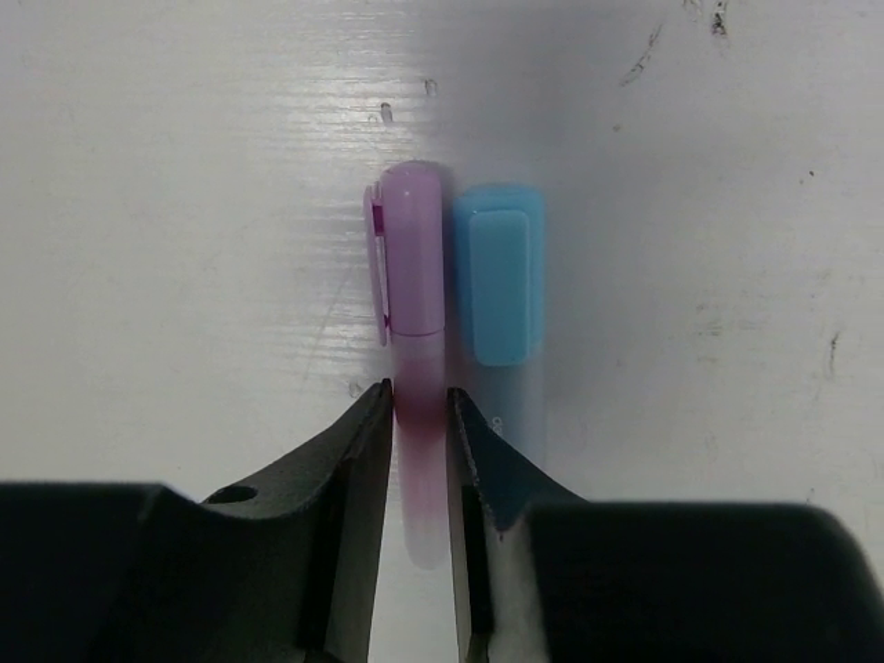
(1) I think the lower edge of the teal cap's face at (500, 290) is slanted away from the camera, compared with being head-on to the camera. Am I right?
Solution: yes
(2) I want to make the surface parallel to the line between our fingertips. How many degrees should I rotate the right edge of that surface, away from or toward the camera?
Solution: turn it away from the camera by 2°
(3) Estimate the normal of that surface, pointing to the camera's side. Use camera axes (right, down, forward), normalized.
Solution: [-0.04, 0.35, -0.94]
